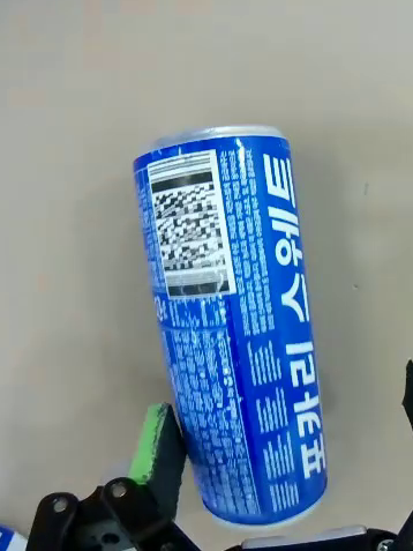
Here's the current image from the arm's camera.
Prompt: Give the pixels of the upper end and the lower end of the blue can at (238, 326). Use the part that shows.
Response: (208, 128) and (275, 523)

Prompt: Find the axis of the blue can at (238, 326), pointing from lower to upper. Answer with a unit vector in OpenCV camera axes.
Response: (-0.17, -0.98, -0.07)

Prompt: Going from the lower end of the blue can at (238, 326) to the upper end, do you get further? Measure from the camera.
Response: no

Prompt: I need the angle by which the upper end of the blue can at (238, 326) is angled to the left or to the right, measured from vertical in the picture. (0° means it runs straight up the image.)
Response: left by 10 degrees

